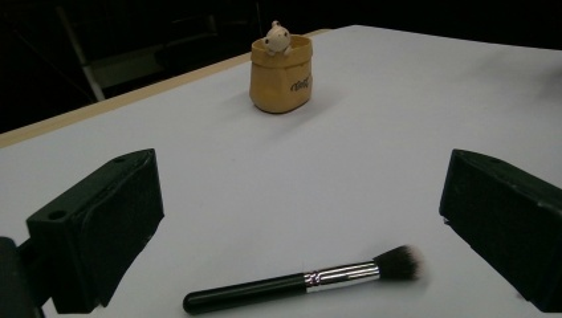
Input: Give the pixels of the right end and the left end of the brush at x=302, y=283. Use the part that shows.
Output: x=421, y=261 and x=183, y=304
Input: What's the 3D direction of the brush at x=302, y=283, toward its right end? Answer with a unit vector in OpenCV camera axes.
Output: (0.99, -0.14, 0.10)
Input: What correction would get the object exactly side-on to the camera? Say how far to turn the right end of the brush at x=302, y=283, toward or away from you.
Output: turn it toward me by 7°
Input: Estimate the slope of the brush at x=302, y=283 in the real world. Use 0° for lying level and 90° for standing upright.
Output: 0°
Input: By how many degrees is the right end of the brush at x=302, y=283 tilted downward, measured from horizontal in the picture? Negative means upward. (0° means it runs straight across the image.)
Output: -10
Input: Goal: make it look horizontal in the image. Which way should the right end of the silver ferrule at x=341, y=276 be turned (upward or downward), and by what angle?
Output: turn it down by 10°
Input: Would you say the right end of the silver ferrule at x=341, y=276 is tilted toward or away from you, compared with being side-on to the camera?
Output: away
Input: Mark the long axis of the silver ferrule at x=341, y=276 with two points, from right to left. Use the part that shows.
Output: x=378, y=269 and x=305, y=282
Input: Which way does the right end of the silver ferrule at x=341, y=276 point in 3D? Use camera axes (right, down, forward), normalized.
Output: (0.99, -0.14, 0.08)
